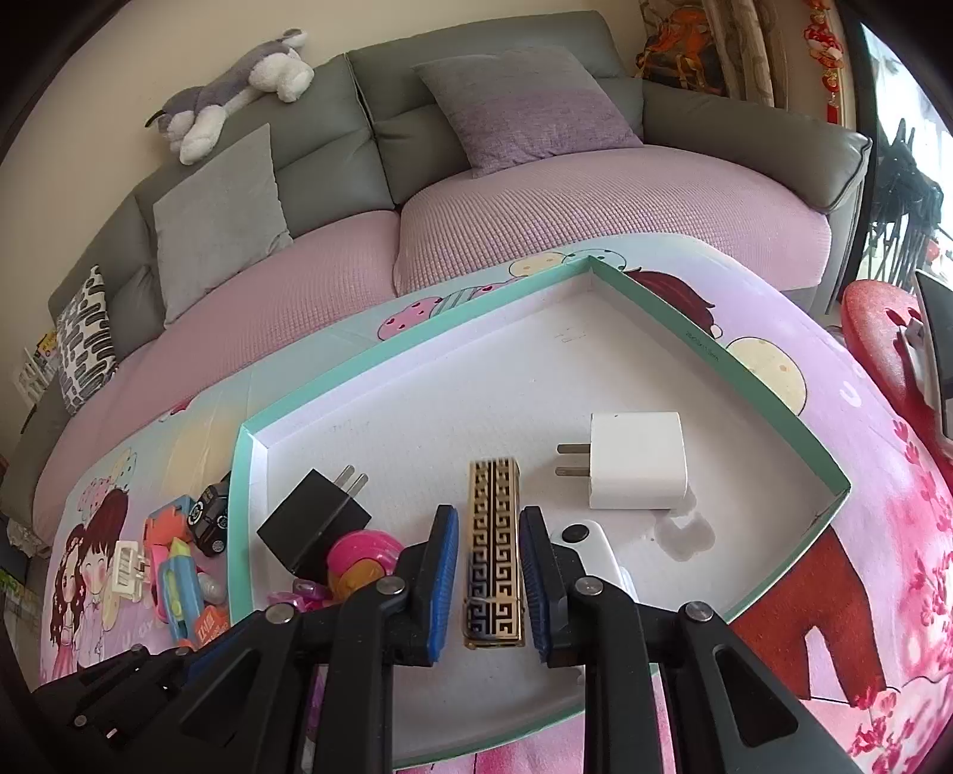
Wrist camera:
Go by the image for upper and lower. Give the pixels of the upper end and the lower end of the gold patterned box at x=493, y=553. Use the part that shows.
x=490, y=457 and x=496, y=648
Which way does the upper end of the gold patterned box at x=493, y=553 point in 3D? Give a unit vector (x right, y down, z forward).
x=0.00, y=-0.63, z=0.78
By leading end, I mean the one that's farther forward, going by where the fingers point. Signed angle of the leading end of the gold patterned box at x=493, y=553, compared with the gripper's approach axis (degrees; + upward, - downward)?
29
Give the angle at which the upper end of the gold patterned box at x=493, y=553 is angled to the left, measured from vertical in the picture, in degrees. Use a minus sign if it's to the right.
2
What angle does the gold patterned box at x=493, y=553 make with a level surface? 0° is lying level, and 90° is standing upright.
6°
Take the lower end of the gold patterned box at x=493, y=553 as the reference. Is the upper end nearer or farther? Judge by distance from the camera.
Farther
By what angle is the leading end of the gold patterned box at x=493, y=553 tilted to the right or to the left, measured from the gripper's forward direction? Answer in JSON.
{"direction": "left", "degrees": 1}
